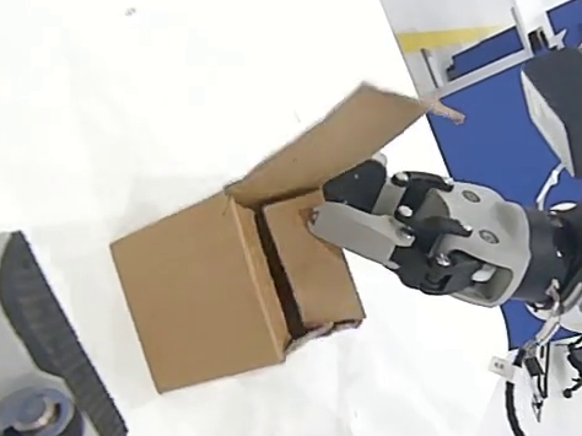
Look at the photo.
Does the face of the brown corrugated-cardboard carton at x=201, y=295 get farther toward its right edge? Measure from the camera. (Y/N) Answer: N
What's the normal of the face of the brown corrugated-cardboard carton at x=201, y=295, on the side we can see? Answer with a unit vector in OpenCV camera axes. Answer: (-0.42, 0.07, -0.90)
